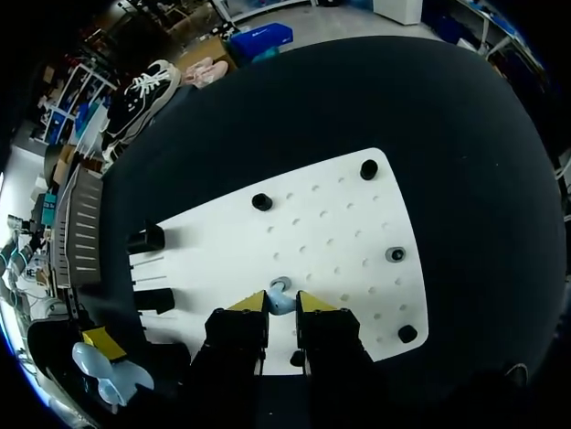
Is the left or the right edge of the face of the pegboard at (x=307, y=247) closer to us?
the right edge

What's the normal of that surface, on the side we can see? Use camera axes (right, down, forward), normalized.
x=-0.26, y=-0.18, z=-0.95

